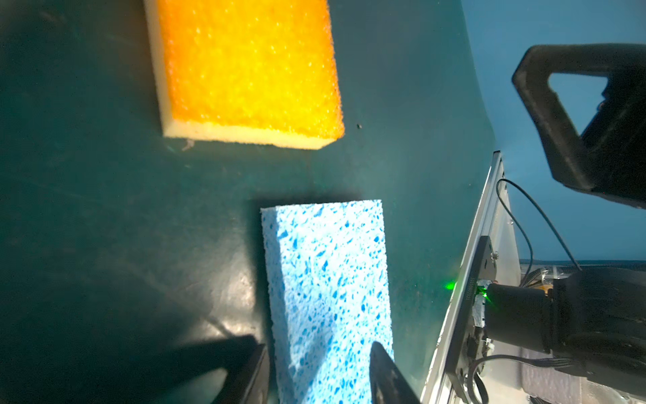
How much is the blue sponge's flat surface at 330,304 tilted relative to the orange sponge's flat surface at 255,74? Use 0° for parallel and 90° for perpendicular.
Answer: 1 degree
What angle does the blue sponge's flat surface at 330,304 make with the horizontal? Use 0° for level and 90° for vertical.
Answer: 1 degree
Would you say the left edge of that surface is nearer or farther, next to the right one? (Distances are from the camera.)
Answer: nearer
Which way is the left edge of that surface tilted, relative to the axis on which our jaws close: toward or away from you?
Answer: toward
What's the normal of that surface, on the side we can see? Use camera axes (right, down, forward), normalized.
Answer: (0.66, -0.09, -0.75)
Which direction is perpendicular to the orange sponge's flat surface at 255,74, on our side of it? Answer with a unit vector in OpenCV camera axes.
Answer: (0.67, -0.08, -0.74)
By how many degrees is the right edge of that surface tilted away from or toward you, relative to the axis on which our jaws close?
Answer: 40 degrees away
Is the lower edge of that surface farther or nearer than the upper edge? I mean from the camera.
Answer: nearer
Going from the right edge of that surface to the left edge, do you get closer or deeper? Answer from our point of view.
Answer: closer
